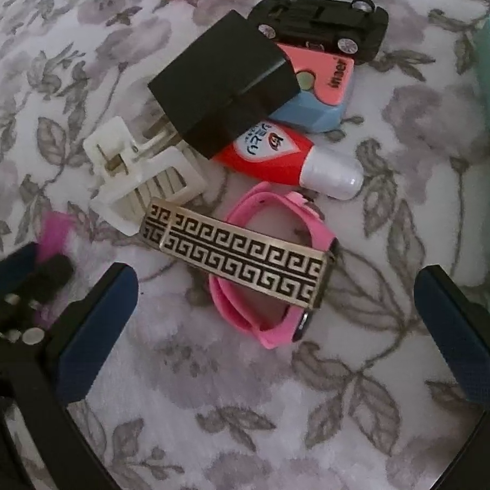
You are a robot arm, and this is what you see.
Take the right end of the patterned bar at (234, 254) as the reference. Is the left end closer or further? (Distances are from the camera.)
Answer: further
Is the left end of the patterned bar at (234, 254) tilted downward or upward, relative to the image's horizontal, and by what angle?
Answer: 21° up
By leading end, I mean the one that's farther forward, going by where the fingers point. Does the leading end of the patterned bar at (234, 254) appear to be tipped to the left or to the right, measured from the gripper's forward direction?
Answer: left
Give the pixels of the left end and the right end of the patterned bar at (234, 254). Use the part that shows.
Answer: (144, 216) and (325, 287)
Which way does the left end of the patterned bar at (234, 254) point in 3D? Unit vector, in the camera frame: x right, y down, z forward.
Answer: [-0.86, -0.31, 0.40]
